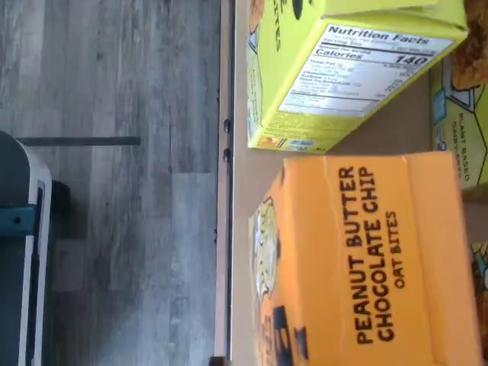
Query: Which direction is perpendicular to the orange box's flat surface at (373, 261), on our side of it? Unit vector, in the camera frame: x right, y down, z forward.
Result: (-0.01, -0.22, -0.98)
